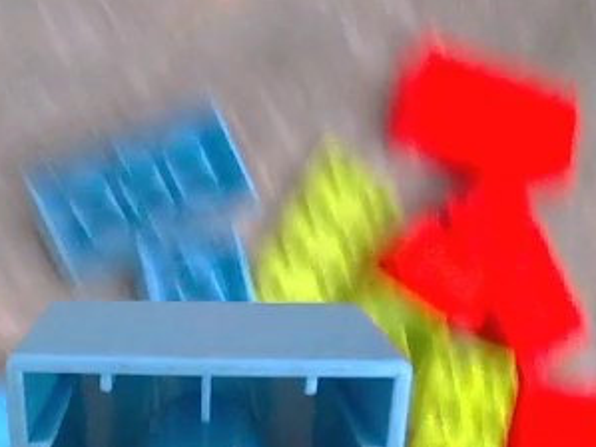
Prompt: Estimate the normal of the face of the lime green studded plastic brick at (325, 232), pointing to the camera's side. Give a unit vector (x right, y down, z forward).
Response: x=0.38, y=-0.25, z=-0.89

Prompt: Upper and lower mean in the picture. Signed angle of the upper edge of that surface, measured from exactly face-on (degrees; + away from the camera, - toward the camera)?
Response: 15

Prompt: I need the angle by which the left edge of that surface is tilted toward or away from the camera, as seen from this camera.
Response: Toward by 25 degrees

